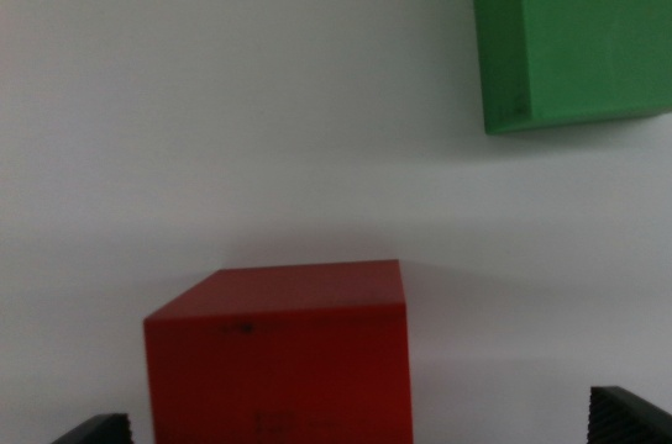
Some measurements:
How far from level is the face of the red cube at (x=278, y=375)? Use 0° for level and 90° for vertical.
2°.

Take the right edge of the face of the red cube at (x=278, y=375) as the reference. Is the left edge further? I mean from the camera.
Yes.

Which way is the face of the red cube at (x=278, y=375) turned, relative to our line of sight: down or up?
Down.

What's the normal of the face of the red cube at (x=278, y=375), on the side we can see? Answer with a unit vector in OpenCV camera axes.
[-0.14, 0.13, -0.98]

